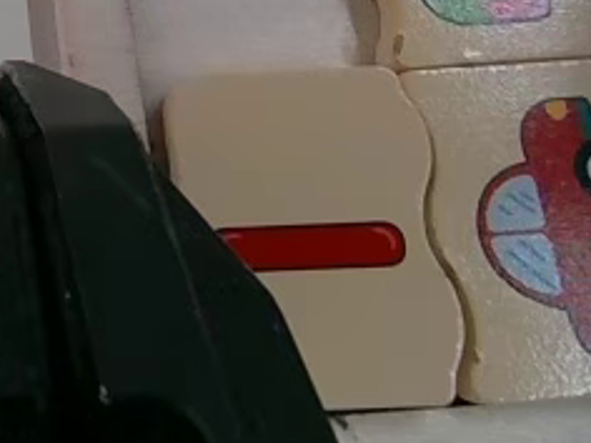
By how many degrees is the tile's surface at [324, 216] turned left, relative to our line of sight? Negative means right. -19
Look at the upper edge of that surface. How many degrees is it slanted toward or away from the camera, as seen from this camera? 6° away from the camera
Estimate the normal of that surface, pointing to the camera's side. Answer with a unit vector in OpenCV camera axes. (0.29, -0.10, -0.95)
